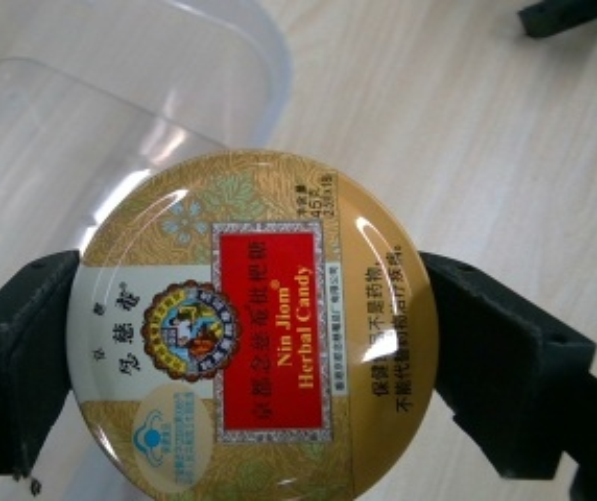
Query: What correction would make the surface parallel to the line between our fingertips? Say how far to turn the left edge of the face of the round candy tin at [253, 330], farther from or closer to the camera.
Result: Turn it 1° closer to the camera
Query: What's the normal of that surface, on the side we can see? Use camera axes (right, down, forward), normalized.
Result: x=0.19, y=-0.09, z=-0.98
